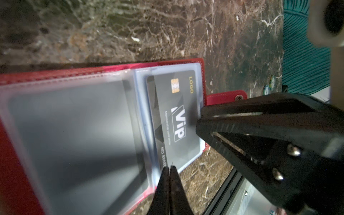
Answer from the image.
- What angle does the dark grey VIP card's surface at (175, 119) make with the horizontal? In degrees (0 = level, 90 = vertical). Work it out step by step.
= Normal (right, down, forward): (0.63, 0.09, -0.77)
Up: (0.64, 0.10, -0.76)
Result: 1°
